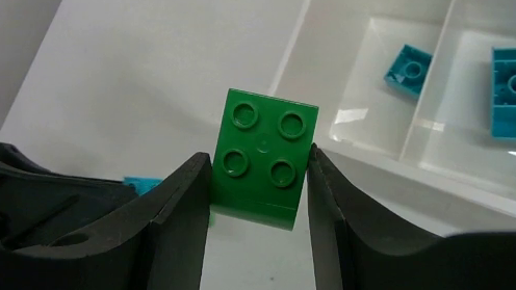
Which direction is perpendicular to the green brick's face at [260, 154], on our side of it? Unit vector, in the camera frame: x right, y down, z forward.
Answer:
x=-0.05, y=-0.01, z=-1.00
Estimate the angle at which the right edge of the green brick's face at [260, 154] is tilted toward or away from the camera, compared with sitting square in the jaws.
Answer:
0 deg
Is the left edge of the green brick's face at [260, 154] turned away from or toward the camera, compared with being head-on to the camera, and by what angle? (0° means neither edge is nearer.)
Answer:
away by 2 deg
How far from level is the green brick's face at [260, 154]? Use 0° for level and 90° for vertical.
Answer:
29 deg
